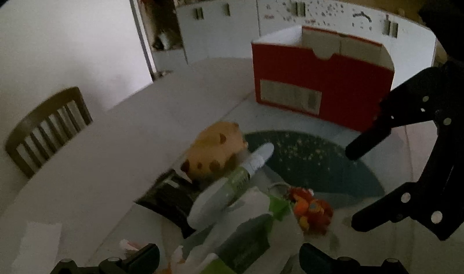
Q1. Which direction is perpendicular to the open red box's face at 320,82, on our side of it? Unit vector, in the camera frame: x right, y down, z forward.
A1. (-0.51, 0.54, -0.67)

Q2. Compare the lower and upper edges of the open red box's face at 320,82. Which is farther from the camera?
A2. lower

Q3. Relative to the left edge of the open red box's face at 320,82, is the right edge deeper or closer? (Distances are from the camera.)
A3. closer

